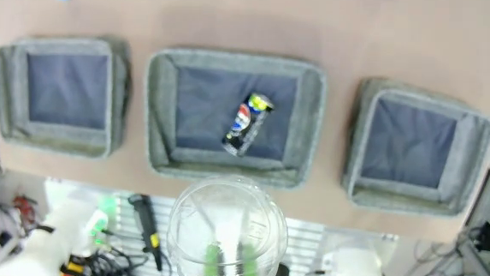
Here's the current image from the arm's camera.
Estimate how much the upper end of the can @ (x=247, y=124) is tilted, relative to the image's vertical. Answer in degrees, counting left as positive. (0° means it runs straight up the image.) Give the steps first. Ends: upper (x=263, y=95); lower (x=230, y=153)
Result: -30
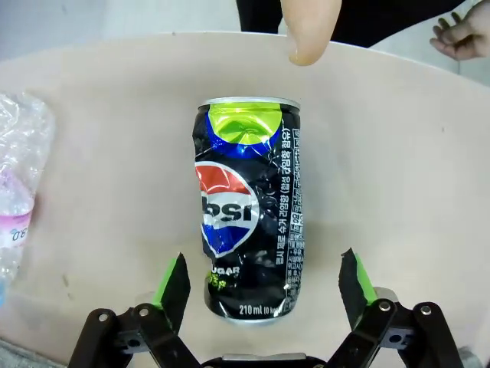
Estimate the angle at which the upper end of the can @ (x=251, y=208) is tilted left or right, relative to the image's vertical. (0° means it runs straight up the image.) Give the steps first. Ends: upper (x=245, y=96); lower (x=257, y=321)
Result: Left by 3°
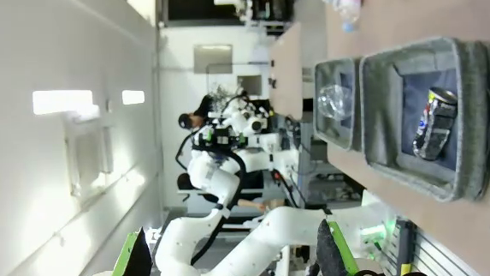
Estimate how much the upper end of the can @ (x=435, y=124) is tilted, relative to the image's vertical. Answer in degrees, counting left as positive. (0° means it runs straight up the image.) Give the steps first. Ends: upper (x=447, y=90); lower (x=422, y=158)
Result: -20
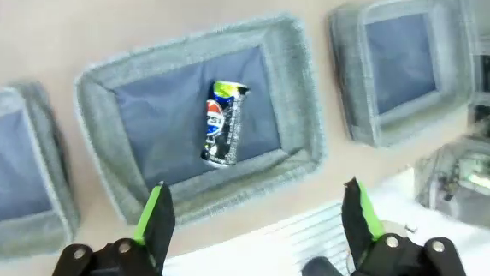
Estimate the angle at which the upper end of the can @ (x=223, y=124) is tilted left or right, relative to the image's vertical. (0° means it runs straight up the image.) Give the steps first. Ends: upper (x=227, y=81); lower (x=218, y=167)
Result: Right by 6°
